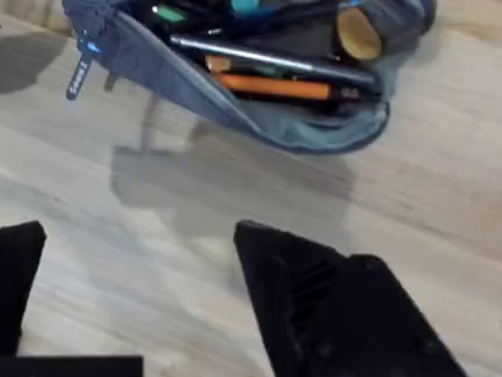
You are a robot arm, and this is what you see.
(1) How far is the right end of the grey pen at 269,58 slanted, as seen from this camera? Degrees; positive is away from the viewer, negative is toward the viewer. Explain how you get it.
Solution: Ends: right 378,81; left 170,38
Axis, left to right (right, down, forward): [0.95, 0.21, 0.23]
Result: 12
